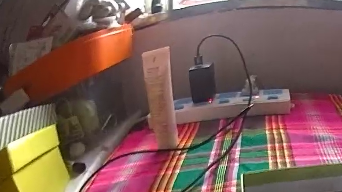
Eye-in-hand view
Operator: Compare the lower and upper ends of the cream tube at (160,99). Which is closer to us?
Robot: The upper end.
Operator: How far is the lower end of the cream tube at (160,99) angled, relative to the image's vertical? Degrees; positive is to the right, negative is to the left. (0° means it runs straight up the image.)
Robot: 7
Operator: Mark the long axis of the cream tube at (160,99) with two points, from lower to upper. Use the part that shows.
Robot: (168,148) and (155,49)
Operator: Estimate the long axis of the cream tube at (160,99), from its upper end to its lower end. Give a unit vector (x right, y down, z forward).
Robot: (0.18, 0.97, 0.15)
